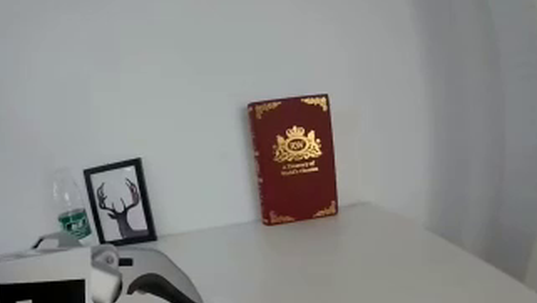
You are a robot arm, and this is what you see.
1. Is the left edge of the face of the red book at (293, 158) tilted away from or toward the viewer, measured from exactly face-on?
Toward
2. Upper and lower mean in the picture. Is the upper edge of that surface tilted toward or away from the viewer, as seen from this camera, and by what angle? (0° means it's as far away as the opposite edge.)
2° toward
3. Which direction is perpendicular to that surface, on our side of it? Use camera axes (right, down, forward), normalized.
(0.14, 0.01, -0.99)
